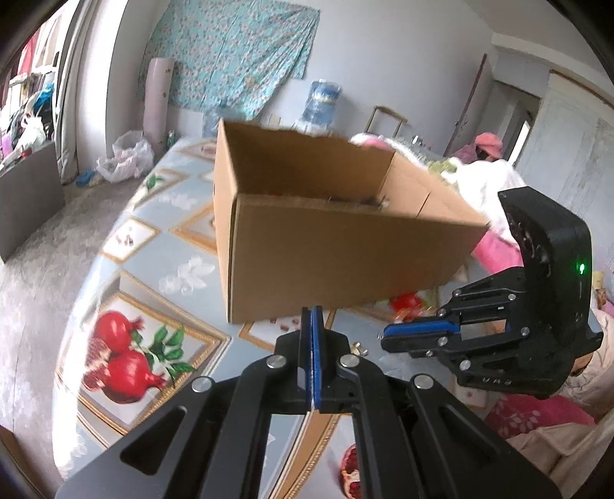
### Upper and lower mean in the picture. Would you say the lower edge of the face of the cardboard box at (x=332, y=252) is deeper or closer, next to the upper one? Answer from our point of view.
deeper

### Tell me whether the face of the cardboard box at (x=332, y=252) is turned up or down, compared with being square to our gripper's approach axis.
down

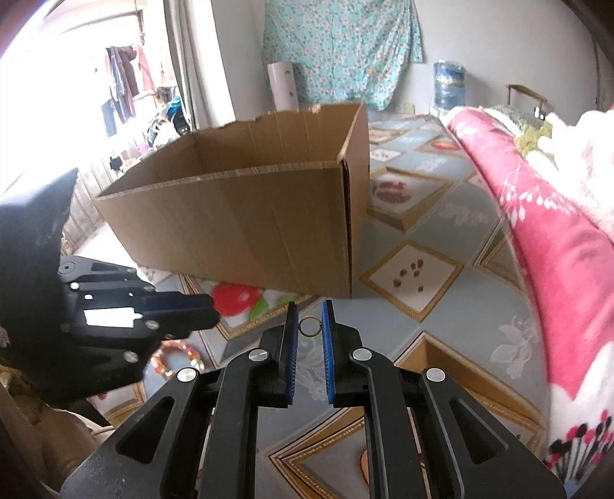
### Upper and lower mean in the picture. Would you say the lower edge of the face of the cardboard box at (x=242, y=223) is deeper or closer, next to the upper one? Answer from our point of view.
deeper

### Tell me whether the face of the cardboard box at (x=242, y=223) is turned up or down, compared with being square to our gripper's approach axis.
down

